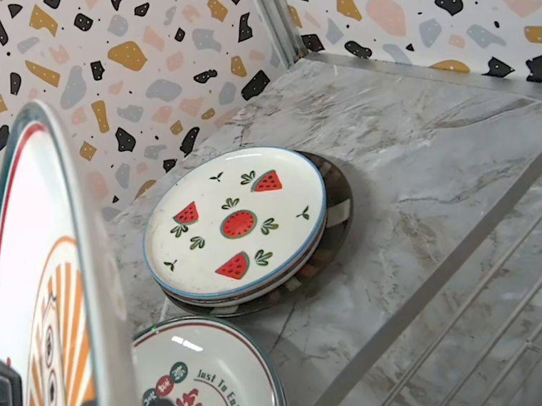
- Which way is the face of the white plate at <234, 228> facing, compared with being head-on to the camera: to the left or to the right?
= Left.
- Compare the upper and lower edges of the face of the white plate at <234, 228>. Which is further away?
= The upper edge.
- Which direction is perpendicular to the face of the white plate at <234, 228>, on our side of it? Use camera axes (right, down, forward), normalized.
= [-0.30, -0.70, -0.64]
